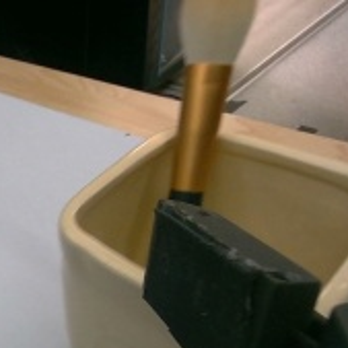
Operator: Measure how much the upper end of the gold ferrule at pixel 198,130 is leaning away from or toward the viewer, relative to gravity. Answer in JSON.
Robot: {"direction": "away", "degrees": 33}
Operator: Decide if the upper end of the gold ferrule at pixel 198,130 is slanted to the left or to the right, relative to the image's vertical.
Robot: Right
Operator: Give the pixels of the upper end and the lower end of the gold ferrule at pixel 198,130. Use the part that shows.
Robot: 211,64 and 186,191
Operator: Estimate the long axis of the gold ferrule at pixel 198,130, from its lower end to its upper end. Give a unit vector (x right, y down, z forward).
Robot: [0.15, -0.99, -0.06]
